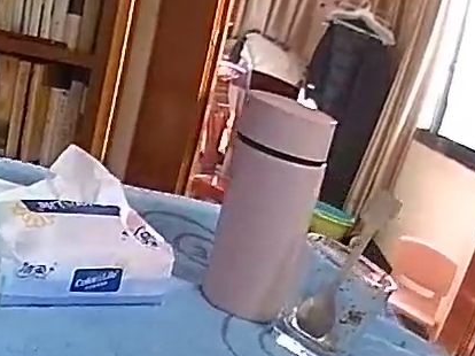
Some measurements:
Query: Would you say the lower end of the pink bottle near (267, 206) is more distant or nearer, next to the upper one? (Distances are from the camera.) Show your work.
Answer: Ends: lower (244, 319); upper (285, 94)
Axis, upper to lower (right, down, forward): x=-0.18, y=0.96, z=0.22
Result: more distant
